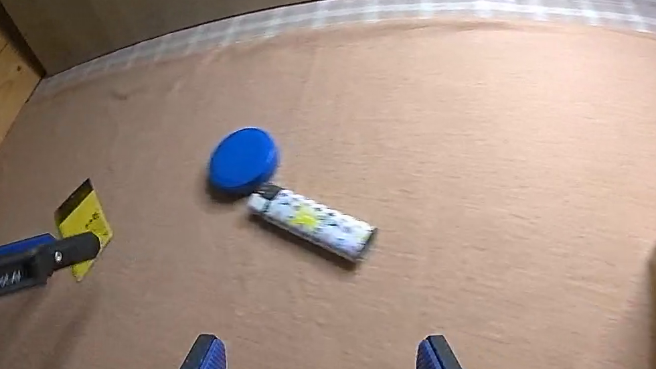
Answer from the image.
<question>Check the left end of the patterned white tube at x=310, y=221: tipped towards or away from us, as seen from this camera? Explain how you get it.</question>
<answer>Ends: left x=250, y=195; right x=370, y=248
Axis, right to left (right, down, forward): (-0.82, -0.30, 0.49)
Result: away</answer>
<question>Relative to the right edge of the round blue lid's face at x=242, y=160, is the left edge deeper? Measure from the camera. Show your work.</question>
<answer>Normal (right, down, forward): (-0.20, -0.50, -0.85)
Result: yep</answer>
